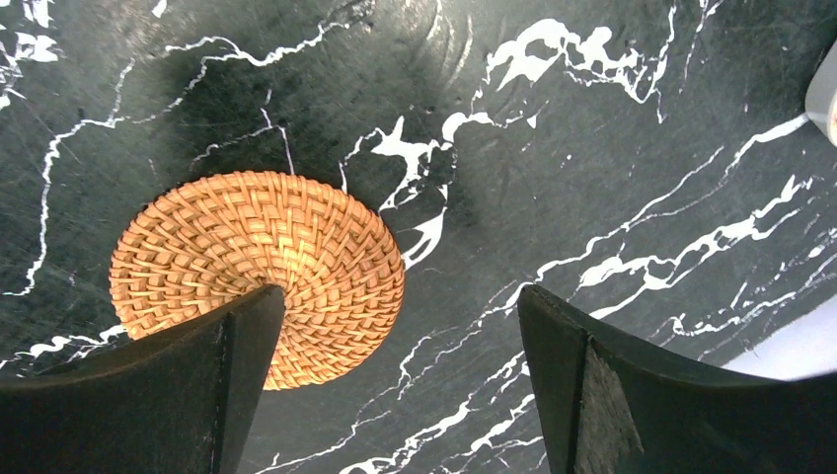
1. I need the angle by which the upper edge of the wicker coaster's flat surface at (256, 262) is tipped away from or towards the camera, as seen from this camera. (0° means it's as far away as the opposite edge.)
towards the camera by 27°
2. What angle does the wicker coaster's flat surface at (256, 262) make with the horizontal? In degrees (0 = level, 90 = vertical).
8°
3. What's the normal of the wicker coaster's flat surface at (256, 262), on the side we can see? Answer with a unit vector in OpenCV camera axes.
(0.24, 0.40, -0.89)
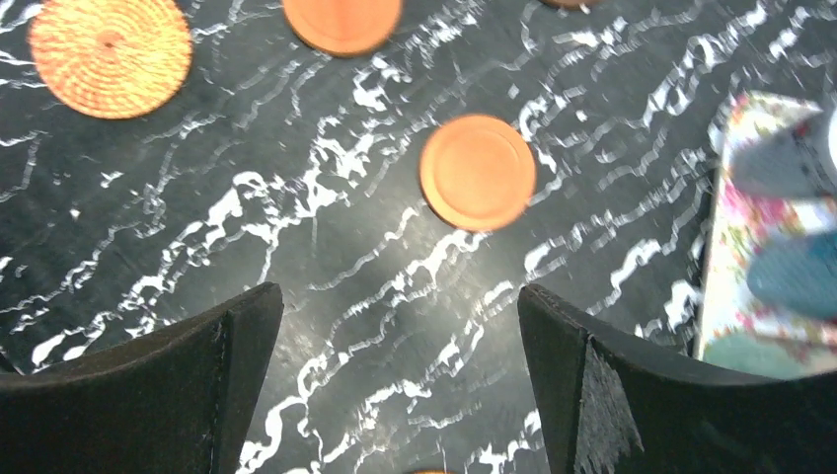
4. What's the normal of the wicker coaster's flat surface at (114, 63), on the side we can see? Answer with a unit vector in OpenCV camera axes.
(0.11, -0.05, -0.99)
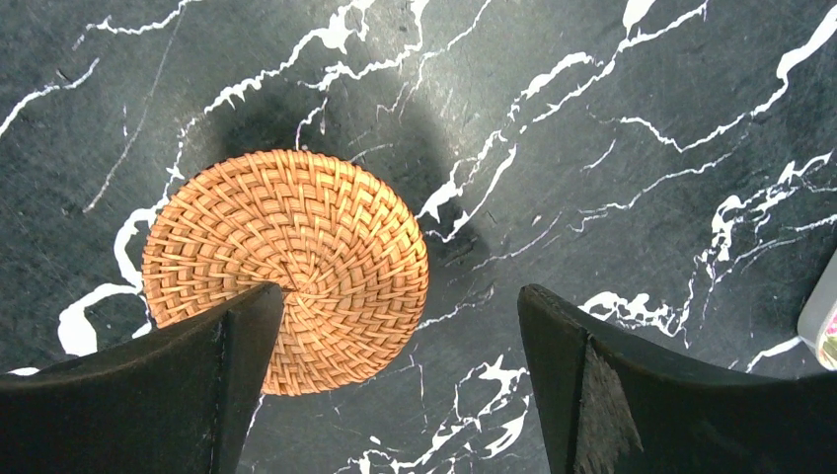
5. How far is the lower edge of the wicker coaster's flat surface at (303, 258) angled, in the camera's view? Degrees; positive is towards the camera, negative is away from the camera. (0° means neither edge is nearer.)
-14
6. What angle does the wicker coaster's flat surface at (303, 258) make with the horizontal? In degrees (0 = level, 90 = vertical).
9°
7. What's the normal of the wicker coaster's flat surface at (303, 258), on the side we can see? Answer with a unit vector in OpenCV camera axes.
(0.15, 0.20, -0.97)
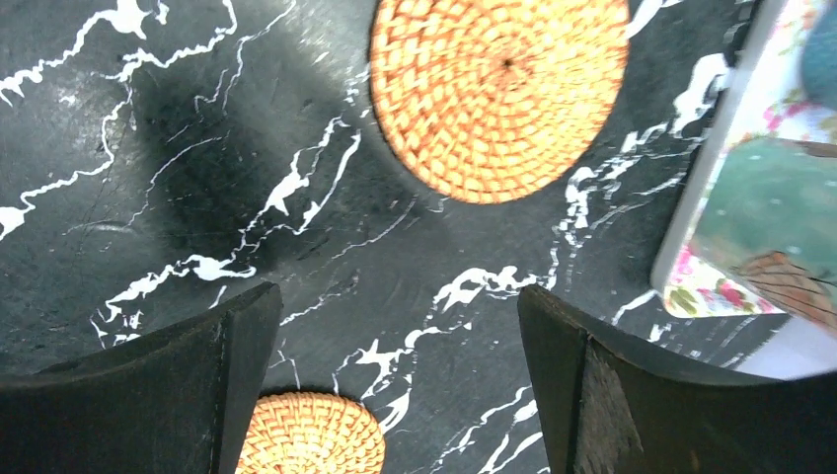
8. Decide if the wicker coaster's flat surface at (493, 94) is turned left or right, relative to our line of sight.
right
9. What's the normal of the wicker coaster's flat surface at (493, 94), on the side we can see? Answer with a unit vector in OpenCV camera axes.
(0.35, 0.38, -0.86)
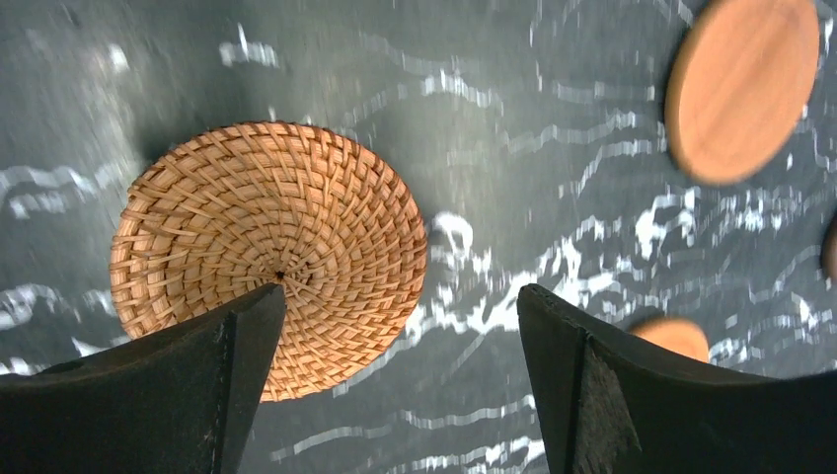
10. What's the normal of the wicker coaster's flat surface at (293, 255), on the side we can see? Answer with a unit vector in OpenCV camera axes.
(0.25, 0.26, -0.93)
